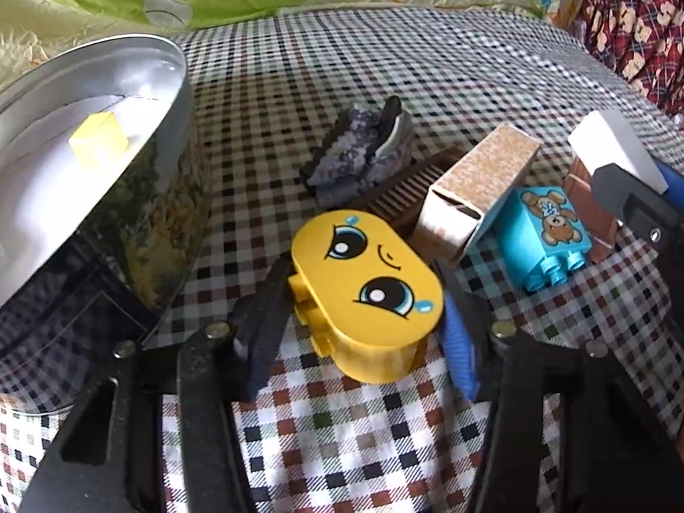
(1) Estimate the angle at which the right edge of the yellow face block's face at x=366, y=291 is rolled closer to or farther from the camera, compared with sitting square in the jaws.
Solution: 0°
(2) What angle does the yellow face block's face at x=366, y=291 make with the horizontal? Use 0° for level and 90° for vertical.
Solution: 9°
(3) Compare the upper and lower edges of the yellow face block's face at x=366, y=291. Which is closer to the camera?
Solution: lower
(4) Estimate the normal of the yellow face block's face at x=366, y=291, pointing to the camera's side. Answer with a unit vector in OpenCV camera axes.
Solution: [-0.02, -0.66, -0.75]
